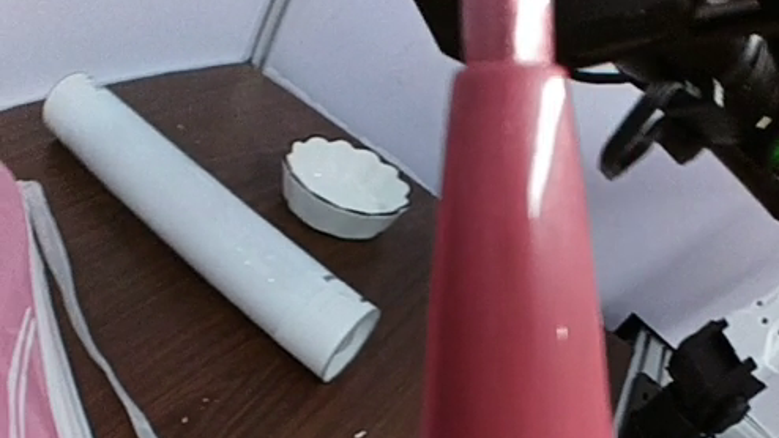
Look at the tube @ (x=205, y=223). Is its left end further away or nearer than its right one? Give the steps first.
Ends: left (x=56, y=85); right (x=357, y=353)
Axis, right to left (right, down, forward): [-0.76, -0.58, 0.29]
Result: Further away.

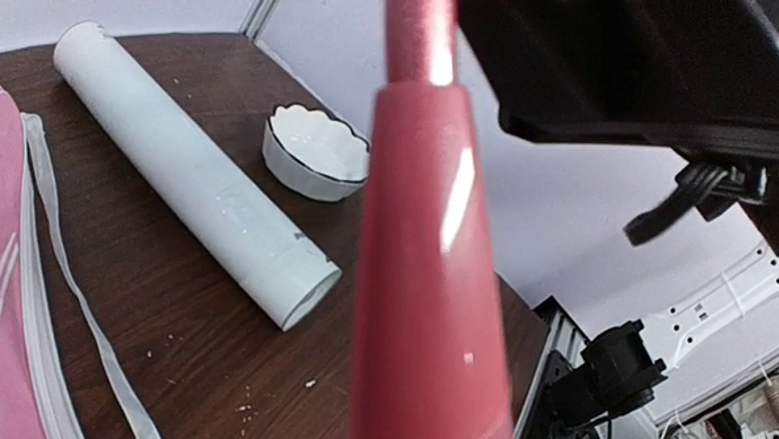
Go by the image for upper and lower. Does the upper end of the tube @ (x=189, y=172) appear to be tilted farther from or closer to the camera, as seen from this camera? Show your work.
Ends: upper (x=70, y=29); lower (x=312, y=308)
Axis, lower to upper (right, down, forward): [-0.69, -0.70, 0.17]
Result: Farther from the camera.

